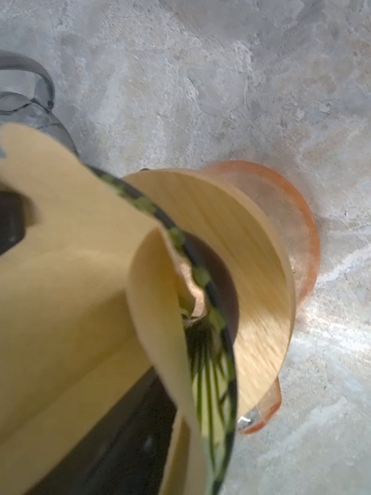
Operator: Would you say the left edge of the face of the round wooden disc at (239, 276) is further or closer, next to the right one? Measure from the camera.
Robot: Further.
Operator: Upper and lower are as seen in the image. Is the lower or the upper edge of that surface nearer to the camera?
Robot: The upper edge.
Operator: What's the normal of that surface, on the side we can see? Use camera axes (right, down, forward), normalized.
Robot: [-0.45, 0.24, -0.86]
